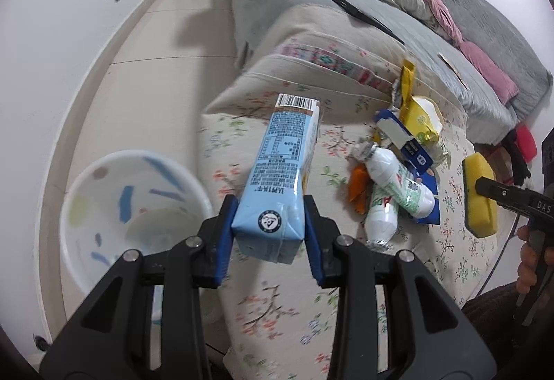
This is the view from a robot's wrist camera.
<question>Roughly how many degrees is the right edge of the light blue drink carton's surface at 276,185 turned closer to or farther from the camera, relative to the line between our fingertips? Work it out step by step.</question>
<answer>Normal (right, down, forward): [-0.04, -0.57, -0.82]
Line between the fingertips: [1.00, 0.00, 0.05]
Result: 5° closer to the camera</answer>
